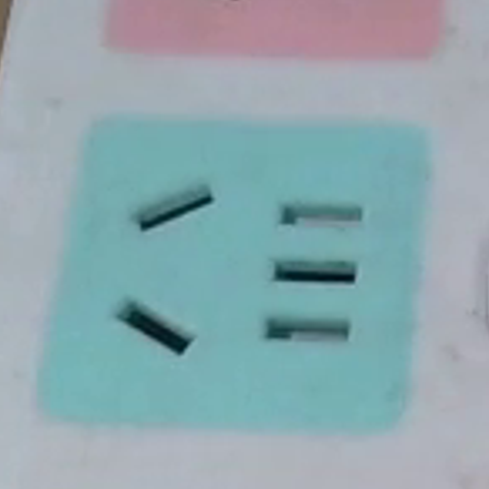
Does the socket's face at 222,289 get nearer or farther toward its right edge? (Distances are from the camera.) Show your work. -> Normal (right, down, forward): (-0.17, -0.61, -0.77)
Result: nearer
